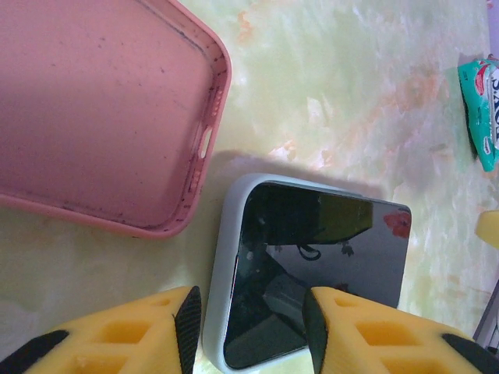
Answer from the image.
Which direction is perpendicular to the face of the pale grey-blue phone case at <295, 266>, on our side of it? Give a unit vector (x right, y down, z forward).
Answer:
x=0.64, y=0.04, z=-0.77
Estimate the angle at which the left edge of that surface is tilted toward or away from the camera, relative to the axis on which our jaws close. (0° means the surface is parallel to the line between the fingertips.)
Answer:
41° toward
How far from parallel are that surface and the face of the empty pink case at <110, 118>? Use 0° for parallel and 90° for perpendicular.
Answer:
6°
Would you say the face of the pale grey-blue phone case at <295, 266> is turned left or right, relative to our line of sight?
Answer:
right
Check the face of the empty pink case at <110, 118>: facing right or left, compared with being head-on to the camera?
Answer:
right
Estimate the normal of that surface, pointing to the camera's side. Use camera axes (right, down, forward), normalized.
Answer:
x=0.67, y=-0.04, z=-0.74
